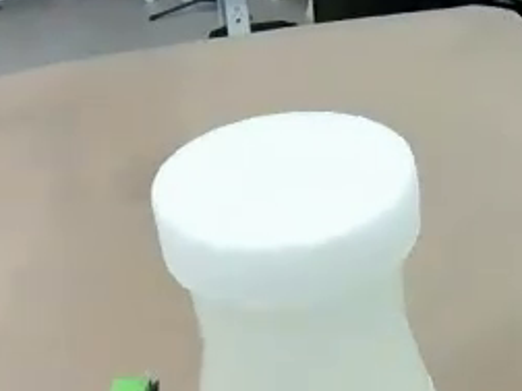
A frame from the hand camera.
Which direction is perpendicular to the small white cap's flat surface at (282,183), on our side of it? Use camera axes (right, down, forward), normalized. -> [-0.12, -0.83, -0.54]
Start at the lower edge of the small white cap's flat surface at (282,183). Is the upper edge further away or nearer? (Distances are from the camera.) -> further away
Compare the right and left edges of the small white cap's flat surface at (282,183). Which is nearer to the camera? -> right
